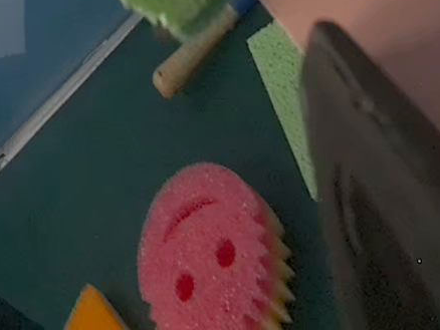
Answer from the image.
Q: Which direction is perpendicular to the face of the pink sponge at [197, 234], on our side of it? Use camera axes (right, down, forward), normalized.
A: [-0.53, -0.32, -0.79]
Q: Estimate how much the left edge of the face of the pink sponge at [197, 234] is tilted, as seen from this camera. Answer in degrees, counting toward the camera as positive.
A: -35
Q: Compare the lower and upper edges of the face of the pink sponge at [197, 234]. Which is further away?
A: upper
